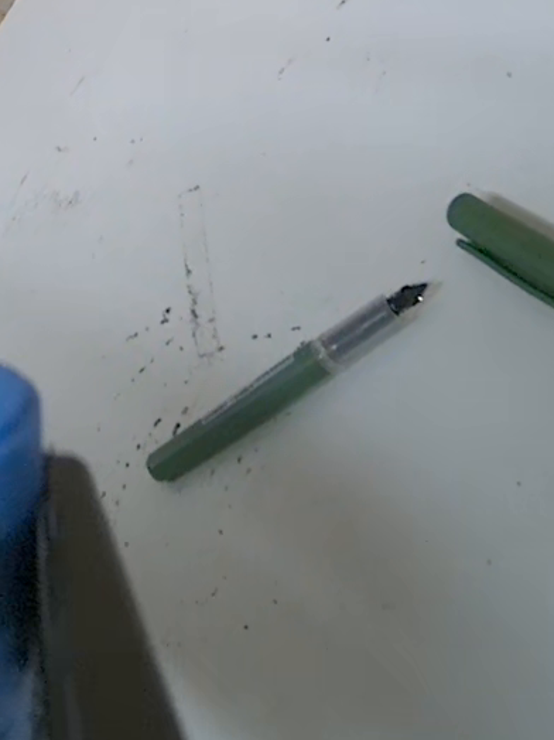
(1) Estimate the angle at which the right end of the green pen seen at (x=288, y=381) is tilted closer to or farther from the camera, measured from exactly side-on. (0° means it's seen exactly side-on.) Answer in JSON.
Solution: {"direction": "closer", "degrees": 16}
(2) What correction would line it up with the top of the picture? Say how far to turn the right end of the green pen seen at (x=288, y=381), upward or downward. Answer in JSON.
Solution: {"turn": "down", "degrees": 36}
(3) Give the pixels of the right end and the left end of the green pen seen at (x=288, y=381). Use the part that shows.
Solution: (x=427, y=281) and (x=152, y=478)
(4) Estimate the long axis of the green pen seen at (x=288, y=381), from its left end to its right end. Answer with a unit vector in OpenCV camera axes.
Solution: (0.79, -0.55, -0.28)
